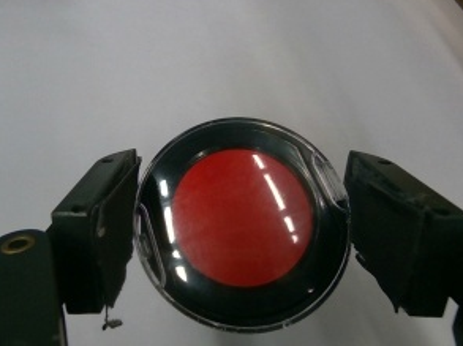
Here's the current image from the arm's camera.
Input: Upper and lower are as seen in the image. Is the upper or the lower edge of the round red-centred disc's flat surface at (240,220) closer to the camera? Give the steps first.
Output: Normal (right, down, forward): x=0.06, y=-0.36, z=-0.93
Result: The lower edge
